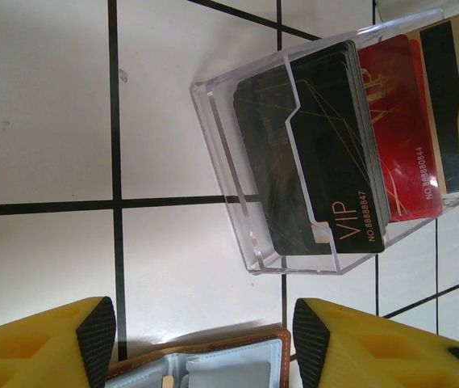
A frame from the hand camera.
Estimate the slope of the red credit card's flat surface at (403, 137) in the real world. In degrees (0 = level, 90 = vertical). 35°
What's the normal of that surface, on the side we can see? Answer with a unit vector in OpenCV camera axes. x=0.03, y=0.01, z=-1.00
